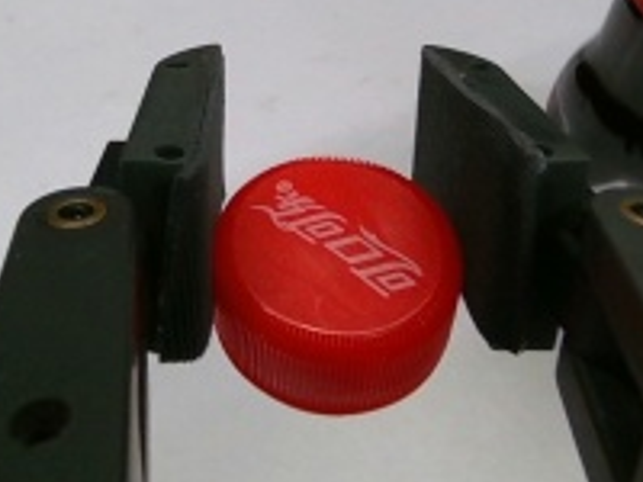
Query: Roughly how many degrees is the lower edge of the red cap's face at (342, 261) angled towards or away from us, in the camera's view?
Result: 39 deg towards
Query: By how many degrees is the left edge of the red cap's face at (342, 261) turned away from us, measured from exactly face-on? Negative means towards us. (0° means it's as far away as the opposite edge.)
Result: -7
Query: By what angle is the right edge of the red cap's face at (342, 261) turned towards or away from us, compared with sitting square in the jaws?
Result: 2 deg away
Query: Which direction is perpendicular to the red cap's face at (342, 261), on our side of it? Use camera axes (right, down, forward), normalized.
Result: x=0.08, y=-0.65, z=-0.75
